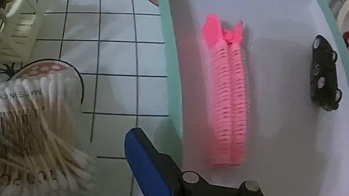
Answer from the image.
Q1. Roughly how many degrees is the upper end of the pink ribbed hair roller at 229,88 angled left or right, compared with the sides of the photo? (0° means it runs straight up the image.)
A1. 2 degrees left

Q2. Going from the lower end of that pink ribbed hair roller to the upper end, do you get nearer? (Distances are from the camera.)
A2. no

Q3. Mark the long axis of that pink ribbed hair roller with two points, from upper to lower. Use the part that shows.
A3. 220,12 and 225,165

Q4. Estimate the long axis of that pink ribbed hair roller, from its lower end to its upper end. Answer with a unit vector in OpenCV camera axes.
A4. [0.07, -0.92, 0.38]

